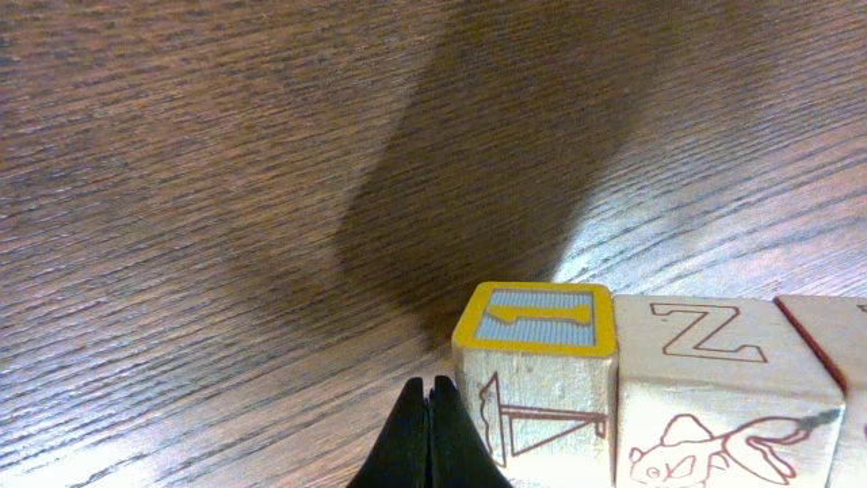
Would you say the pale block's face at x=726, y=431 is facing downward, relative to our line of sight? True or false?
true

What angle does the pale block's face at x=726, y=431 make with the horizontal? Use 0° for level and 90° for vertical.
34°

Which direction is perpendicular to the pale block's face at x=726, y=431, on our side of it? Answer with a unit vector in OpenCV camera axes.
x=-0.26, y=0.36, z=-0.89

